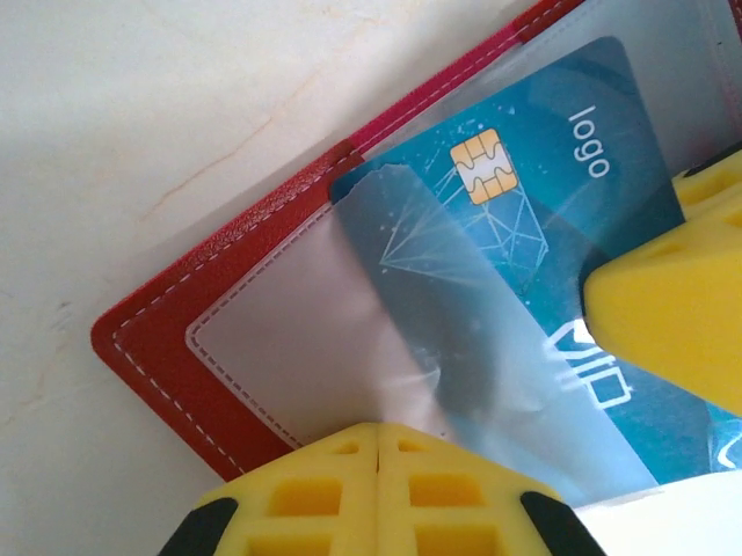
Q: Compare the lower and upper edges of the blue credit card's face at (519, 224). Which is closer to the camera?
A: The upper edge
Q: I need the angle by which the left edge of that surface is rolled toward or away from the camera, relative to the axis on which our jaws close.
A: Away from the camera by 6°
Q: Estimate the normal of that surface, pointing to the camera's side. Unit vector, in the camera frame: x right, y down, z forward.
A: x=-0.12, y=0.27, z=-0.95
